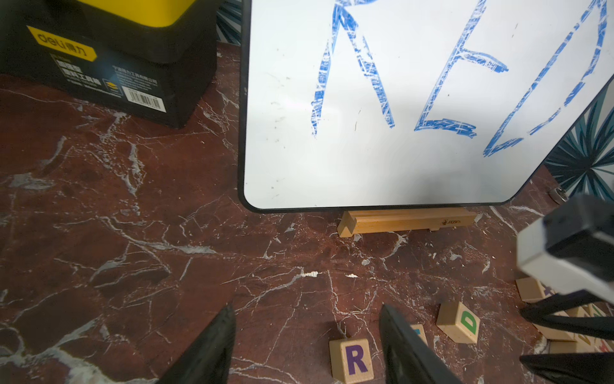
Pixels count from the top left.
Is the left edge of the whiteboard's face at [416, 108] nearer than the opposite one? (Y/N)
Y
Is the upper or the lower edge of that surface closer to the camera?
Upper.
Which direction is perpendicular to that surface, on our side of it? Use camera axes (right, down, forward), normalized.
[0.28, 0.58, -0.77]
